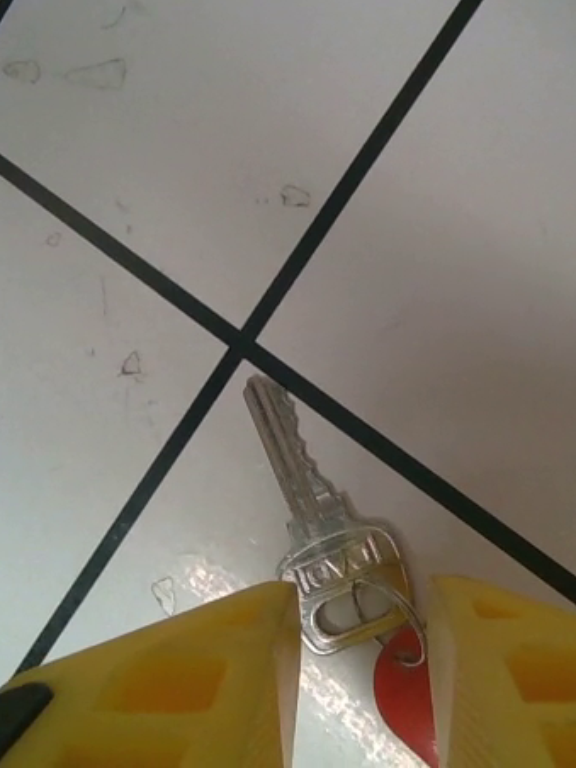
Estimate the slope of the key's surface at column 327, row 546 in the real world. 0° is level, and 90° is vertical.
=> 1°
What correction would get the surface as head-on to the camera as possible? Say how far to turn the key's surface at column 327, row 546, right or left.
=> turn it 17° right
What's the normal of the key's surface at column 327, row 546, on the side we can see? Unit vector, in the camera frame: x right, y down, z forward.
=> x=-0.35, y=-0.08, z=-0.93
